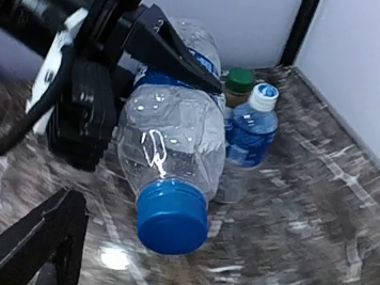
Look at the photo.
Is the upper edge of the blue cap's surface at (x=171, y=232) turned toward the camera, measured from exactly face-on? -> yes
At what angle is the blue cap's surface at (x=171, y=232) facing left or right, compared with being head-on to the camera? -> right by 1 degree
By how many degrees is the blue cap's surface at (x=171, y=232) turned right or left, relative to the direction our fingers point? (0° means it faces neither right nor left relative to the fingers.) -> right by 10 degrees
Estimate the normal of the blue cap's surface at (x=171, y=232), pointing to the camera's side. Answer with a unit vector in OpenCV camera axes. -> (0.04, 0.52, -0.85)
